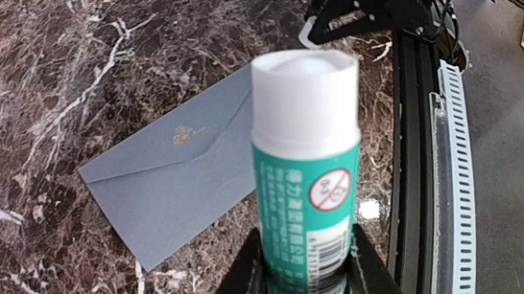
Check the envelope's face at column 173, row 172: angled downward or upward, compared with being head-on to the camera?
upward
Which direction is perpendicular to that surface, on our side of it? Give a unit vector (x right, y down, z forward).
(0.22, -0.33, -0.92)
